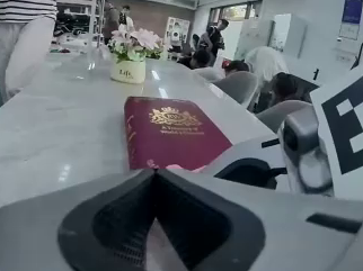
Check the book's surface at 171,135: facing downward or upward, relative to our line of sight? upward
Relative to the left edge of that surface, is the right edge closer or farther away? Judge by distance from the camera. farther away
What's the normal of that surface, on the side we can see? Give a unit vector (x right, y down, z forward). x=0.24, y=-0.80, z=-0.54
